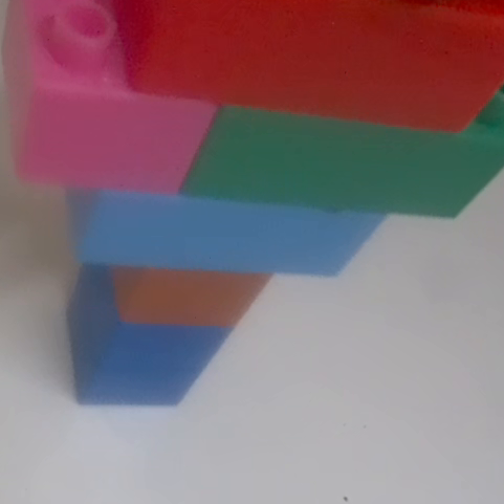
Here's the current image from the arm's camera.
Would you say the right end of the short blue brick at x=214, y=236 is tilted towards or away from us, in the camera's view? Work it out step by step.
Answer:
Ends: right x=376, y=247; left x=65, y=226
Axis, left to right (right, down, forward): x=0.86, y=0.09, z=0.50
Result: away
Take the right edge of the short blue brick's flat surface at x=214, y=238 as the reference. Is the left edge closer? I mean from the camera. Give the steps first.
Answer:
Normal (right, down, forward): x=0.25, y=0.79, z=-0.57
Result: yes
